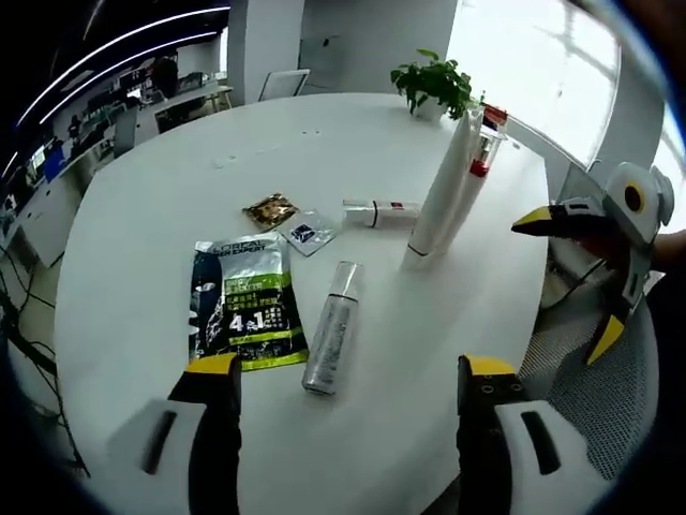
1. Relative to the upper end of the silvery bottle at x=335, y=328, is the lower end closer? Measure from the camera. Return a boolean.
True
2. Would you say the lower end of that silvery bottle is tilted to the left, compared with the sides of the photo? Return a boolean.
True
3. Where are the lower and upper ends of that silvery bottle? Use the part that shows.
x=317, y=393 and x=353, y=262
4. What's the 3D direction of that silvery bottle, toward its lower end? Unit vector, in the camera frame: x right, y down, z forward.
[-0.23, 0.73, -0.65]
